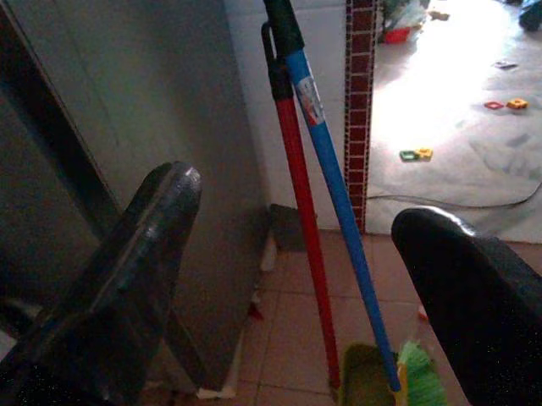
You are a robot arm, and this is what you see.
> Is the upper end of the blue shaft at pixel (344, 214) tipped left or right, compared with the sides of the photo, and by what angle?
Left by 17°.
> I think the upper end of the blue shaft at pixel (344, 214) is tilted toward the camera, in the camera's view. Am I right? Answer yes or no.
Yes.
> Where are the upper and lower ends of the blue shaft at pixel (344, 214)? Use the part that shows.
(295, 52) and (397, 391)
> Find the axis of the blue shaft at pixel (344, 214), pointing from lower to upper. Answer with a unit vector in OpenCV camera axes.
(-0.34, -0.78, -0.53)
